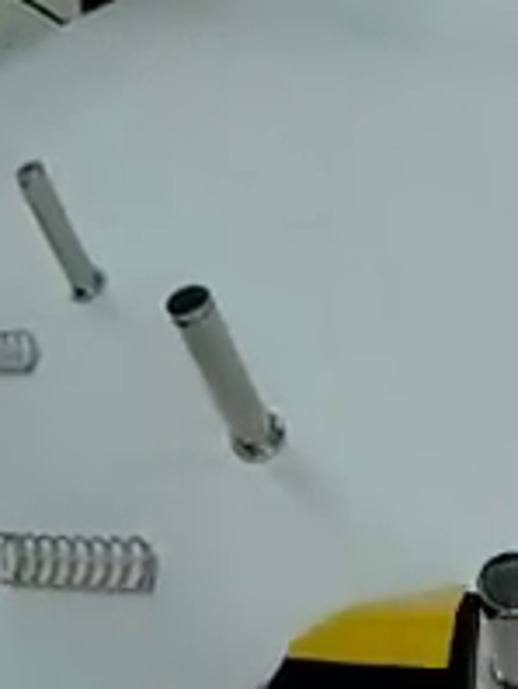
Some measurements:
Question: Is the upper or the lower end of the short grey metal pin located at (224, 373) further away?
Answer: Lower

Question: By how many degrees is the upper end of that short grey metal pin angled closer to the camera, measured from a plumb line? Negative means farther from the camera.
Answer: -2

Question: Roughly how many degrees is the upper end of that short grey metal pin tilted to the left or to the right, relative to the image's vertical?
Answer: 27° left

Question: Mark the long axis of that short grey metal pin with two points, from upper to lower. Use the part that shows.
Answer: (183, 288) and (268, 457)

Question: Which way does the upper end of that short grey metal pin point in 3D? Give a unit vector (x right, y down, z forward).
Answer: [-0.31, -0.71, -0.64]

